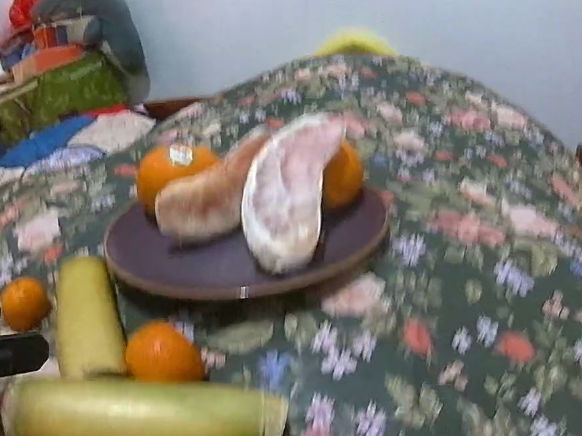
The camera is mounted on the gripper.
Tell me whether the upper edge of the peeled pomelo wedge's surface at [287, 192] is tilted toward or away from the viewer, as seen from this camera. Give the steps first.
Normal (right, down, forward): (-0.19, -0.51, -0.84)
Result: Away from the viewer

